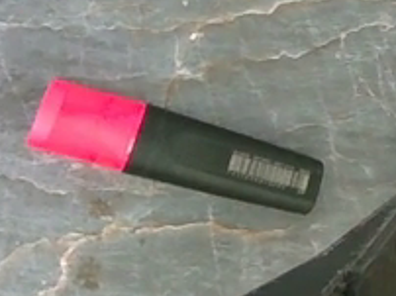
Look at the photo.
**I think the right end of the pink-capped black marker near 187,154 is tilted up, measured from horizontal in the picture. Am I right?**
No

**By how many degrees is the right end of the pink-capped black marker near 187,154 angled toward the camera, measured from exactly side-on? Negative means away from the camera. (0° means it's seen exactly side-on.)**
-8

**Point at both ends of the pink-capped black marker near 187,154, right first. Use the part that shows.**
317,193 and 39,110

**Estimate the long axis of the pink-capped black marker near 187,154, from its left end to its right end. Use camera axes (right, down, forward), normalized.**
(0.94, 0.32, 0.14)

